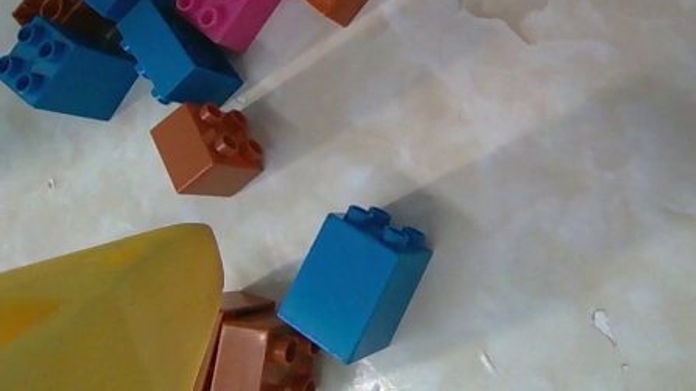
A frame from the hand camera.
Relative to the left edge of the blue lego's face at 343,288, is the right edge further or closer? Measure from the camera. Closer.
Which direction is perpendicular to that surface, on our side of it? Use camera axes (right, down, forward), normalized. x=-0.48, y=-0.07, z=-0.88
